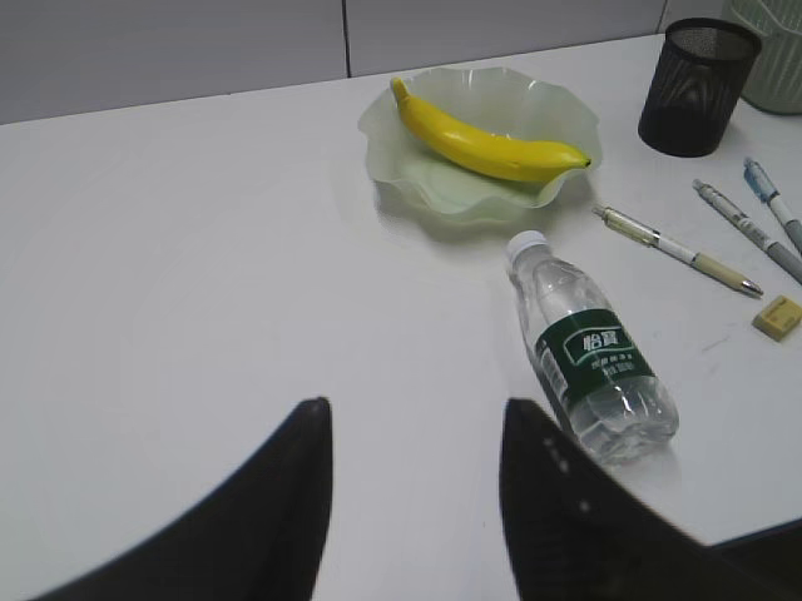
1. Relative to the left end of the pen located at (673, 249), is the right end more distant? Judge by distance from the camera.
no
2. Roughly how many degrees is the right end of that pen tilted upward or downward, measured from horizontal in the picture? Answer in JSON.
{"direction": "down", "degrees": 27}
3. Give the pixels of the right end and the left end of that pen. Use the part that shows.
(762, 294) and (592, 208)
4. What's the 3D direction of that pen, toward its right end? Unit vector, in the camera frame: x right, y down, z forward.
x=0.71, y=0.52, z=-0.48
